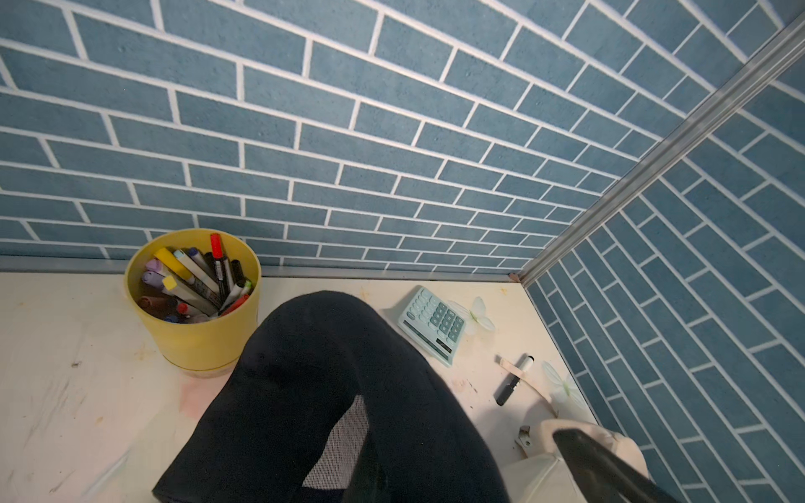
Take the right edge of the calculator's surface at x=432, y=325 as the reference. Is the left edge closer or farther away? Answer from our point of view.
closer
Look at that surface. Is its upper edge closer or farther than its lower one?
farther
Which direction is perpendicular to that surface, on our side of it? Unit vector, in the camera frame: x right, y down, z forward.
(0.48, -0.68, -0.56)
